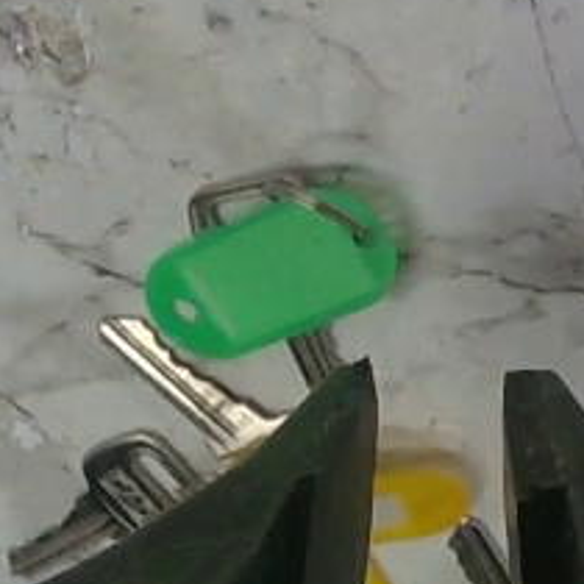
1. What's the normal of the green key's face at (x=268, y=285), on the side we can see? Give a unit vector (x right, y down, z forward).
(-0.40, 0.48, -0.78)
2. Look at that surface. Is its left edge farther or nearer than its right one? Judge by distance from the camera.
Farther
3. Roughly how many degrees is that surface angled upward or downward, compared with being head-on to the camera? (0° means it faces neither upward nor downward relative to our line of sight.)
31° downward
